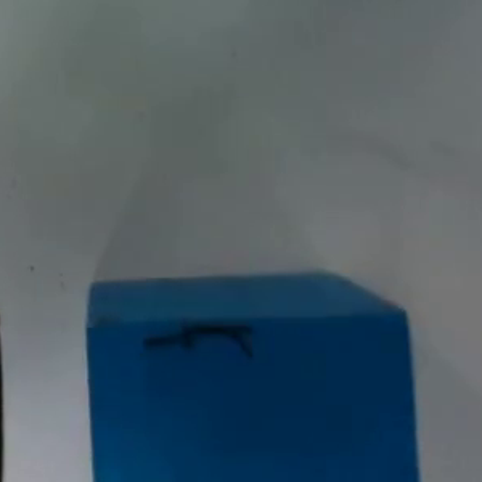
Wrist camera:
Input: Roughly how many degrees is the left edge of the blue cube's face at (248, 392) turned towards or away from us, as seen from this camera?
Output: 9 deg towards
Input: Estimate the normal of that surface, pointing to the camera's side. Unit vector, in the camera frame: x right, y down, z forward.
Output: x=0.15, y=0.02, z=-0.99
